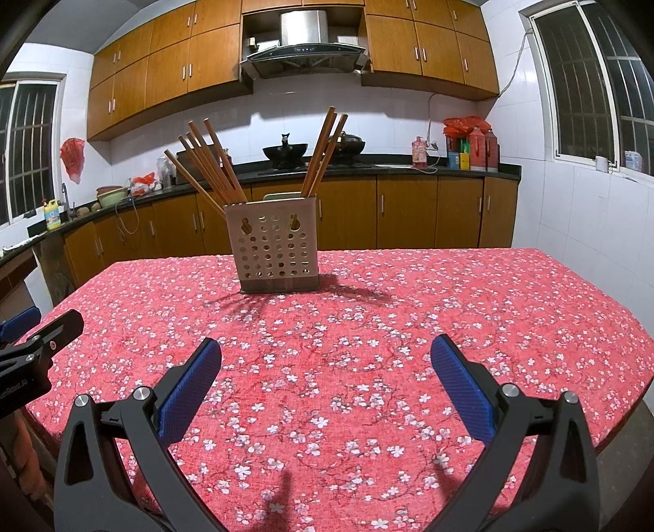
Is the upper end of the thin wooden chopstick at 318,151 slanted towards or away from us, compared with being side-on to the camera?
towards us
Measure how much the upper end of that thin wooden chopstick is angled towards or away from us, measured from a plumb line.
22 degrees towards us
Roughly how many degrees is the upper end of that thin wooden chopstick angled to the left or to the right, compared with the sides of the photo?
19 degrees to the right
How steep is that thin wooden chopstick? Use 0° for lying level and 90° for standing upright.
61 degrees
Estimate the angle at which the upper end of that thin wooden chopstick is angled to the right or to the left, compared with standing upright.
21 degrees to the right
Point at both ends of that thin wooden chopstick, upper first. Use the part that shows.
334,107 and 303,196
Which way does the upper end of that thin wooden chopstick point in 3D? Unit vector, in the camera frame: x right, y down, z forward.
x=0.31, y=-0.68, z=-0.67
